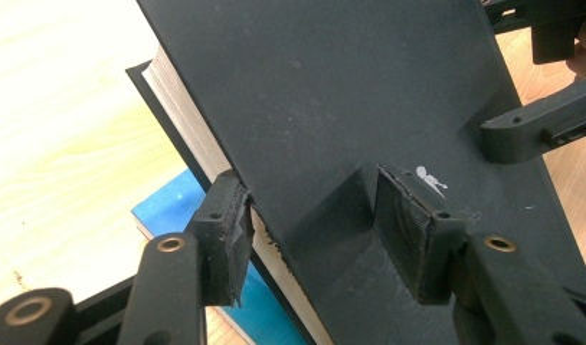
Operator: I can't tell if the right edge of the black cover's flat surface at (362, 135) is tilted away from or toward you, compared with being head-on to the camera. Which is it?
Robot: Away.
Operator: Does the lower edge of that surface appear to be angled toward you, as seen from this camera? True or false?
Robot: True.
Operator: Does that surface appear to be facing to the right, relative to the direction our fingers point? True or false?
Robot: True.
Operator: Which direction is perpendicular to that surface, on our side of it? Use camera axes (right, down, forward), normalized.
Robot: [0.40, -0.09, -0.91]
